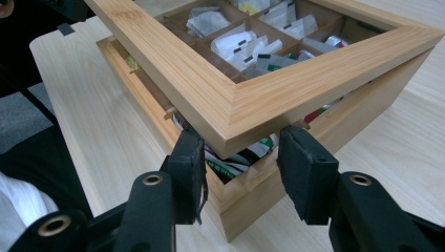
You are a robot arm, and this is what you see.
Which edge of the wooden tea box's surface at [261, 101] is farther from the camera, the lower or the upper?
the upper edge
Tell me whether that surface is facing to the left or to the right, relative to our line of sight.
to the right
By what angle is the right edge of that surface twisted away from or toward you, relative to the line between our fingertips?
4° away from me
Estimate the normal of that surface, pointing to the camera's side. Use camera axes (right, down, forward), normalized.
(0.08, -0.71, -0.70)
